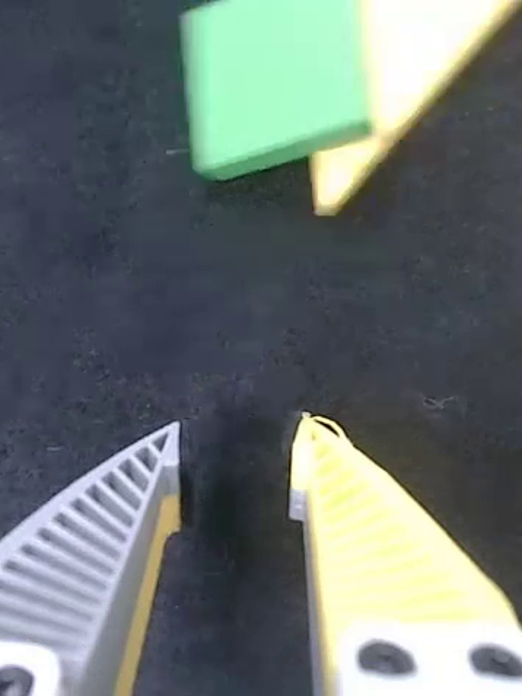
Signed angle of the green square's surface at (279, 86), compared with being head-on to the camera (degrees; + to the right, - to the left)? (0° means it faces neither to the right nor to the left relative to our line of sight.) -6
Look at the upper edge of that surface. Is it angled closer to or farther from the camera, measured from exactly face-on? farther from the camera
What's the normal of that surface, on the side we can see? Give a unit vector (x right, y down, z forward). x=-0.12, y=-0.10, z=-0.99
